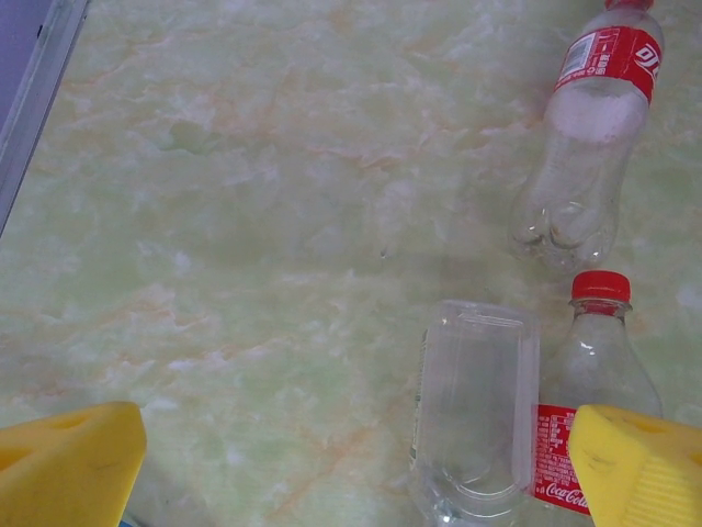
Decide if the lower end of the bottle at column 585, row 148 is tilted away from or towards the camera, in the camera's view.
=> Towards.
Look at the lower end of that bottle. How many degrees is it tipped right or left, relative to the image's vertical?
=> Left by 18 degrees.
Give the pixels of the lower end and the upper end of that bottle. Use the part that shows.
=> column 547, row 269 and column 633, row 0
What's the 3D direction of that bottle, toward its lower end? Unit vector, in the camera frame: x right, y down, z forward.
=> x=-0.39, y=0.89, z=-0.22
